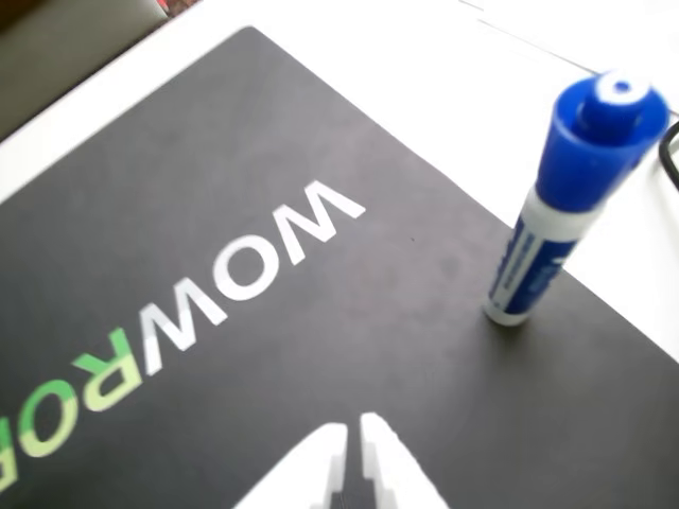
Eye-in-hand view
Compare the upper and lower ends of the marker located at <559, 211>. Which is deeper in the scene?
Lower
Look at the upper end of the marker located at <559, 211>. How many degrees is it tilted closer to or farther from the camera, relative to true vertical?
5 degrees farther
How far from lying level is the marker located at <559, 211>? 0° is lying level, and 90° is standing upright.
85 degrees
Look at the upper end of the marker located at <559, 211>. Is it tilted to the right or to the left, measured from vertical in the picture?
Right
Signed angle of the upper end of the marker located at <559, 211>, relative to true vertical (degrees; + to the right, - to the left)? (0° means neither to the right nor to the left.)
0
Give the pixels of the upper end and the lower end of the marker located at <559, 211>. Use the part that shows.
<632, 76> and <496, 321>
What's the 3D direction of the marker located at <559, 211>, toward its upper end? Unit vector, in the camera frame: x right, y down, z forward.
x=-0.18, y=-0.48, z=-0.86
